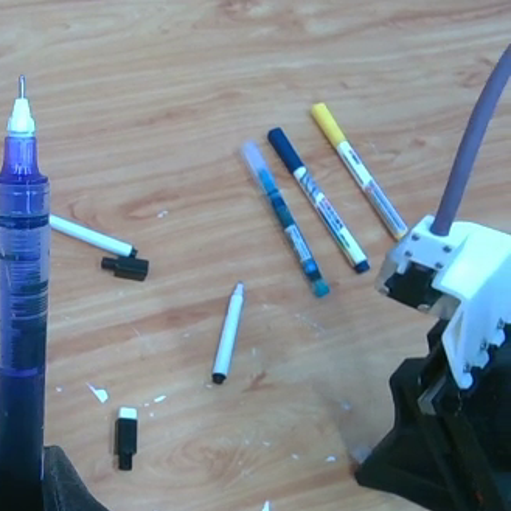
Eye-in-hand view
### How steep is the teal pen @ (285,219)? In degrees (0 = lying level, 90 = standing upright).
1°

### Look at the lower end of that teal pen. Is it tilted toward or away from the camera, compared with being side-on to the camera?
Toward

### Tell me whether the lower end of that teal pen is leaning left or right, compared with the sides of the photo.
Right

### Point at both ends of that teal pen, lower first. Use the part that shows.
(325,295) and (245,143)

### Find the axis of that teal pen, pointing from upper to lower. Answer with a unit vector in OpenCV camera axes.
x=0.42, y=0.85, z=-0.32

